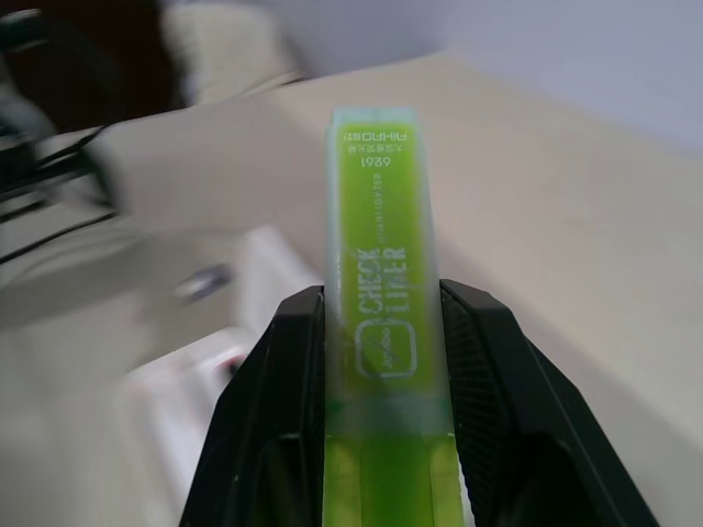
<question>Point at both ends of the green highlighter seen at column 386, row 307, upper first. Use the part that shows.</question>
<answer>column 374, row 106 and column 398, row 526</answer>
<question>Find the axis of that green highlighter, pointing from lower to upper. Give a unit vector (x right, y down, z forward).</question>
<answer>[-0.02, -0.91, 0.42]</answer>
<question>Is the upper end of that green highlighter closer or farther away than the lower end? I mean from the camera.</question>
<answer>Farther away.</answer>
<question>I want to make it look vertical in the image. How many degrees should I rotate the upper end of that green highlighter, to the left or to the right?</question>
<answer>Turn it right by 3 degrees.</answer>
